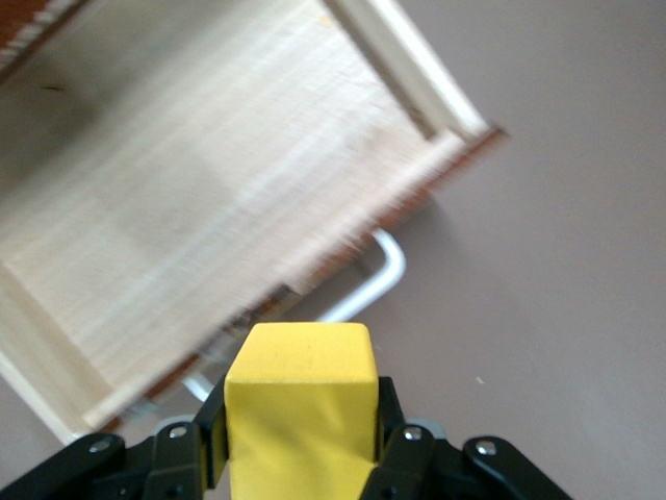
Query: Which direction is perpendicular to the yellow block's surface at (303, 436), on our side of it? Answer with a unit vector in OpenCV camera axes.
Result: [-0.01, 0.15, -0.99]
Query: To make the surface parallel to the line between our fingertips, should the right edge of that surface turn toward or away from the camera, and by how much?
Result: turn it 1 degree away from the camera
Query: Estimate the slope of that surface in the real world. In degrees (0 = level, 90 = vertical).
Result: 3 degrees
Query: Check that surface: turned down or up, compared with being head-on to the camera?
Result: down
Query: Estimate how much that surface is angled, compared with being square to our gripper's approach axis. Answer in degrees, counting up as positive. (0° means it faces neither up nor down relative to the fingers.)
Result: -2
